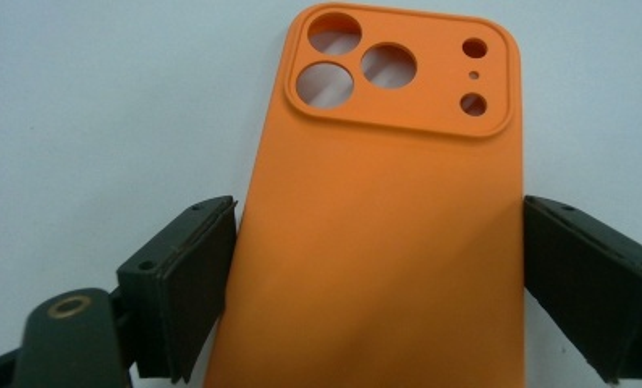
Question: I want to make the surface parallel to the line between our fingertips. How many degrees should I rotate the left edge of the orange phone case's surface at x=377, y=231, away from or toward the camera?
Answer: 0°.

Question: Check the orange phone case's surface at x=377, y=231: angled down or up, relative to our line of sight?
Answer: Up.

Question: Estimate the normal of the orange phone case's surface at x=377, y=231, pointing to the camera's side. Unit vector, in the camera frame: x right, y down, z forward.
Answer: x=-0.06, y=-0.27, z=-0.96

